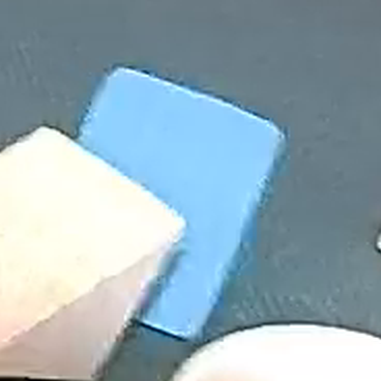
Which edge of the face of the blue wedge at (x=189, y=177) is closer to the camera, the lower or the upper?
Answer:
lower
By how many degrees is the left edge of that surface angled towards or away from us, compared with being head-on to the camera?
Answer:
away by 7°
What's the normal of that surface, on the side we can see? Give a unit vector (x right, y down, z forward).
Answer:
x=-0.11, y=-0.29, z=-0.95
